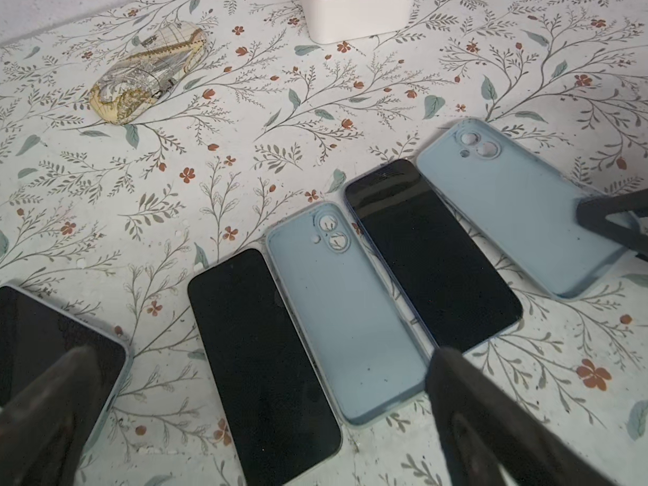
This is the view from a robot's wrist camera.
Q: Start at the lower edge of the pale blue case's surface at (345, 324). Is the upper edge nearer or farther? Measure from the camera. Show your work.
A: Normal (right, down, forward): (0.00, -0.36, -0.93)
Result: Farther.
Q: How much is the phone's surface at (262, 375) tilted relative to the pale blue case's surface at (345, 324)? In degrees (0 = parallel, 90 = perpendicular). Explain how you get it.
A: Normal (right, down, forward): (0.02, -0.34, -0.94)
Other normal: (0.00, -0.36, -0.93)
Result: 2°.
